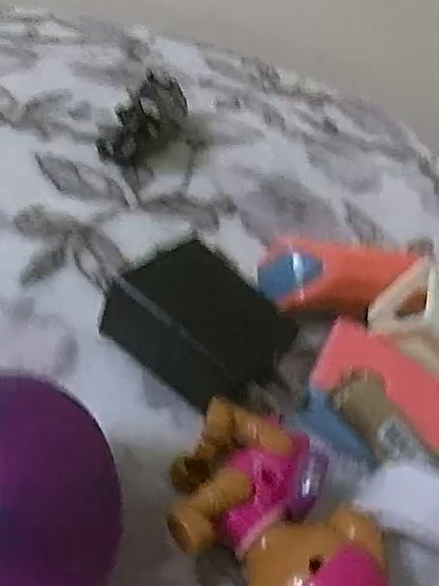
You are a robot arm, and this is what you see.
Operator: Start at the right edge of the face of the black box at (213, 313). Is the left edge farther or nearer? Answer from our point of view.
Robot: nearer
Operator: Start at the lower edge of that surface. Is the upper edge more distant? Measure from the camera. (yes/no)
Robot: yes
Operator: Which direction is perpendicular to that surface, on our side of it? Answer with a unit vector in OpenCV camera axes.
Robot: (0.35, -0.61, -0.71)
